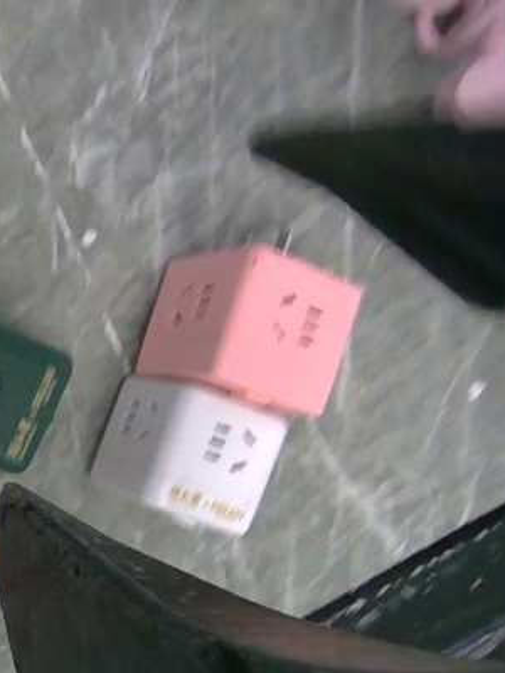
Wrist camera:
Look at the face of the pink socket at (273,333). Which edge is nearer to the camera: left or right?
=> left
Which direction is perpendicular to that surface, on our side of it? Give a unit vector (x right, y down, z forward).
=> (0.61, 0.02, -0.79)
